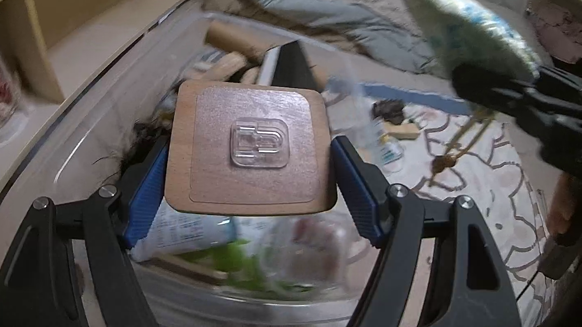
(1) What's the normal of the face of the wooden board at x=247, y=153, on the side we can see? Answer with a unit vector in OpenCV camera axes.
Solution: (0.26, -0.23, -0.94)
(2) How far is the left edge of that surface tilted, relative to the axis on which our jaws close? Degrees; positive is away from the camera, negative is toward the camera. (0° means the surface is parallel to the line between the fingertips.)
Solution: -6
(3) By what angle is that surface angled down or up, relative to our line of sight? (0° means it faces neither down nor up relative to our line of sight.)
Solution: Up by 16°
